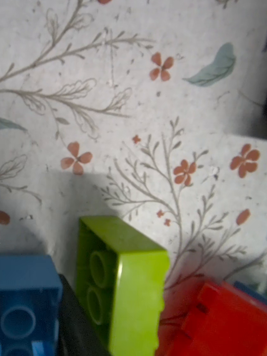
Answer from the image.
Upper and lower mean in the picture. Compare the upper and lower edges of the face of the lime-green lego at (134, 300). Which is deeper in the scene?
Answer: The lower edge
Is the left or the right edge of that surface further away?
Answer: The right edge
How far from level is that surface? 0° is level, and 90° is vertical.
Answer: 1 degree
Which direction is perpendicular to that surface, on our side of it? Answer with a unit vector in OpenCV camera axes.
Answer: [0.61, 0.20, -0.77]
